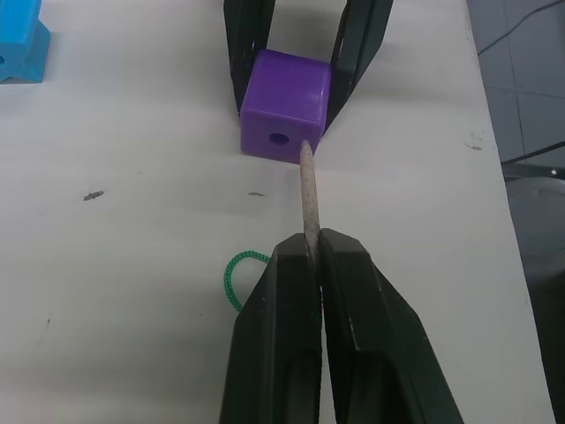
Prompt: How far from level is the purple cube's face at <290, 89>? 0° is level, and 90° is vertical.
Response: 2°.

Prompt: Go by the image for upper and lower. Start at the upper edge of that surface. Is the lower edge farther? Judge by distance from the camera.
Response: No.

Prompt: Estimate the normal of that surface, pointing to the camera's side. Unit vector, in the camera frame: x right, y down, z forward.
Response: (0.07, -0.35, -0.94)

